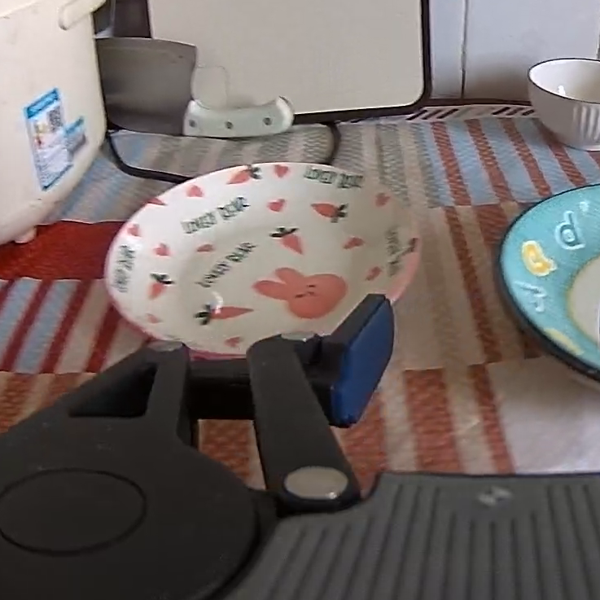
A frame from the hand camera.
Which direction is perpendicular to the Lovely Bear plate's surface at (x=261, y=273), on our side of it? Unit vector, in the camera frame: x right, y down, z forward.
[-0.12, -0.75, -0.65]

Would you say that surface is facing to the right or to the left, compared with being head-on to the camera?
To the left

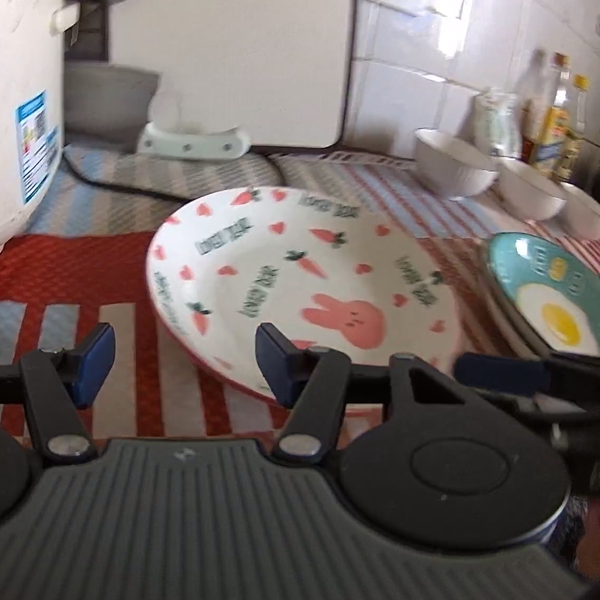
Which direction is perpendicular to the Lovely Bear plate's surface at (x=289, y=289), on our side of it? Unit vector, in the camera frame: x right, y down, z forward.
[0.26, -0.70, -0.66]

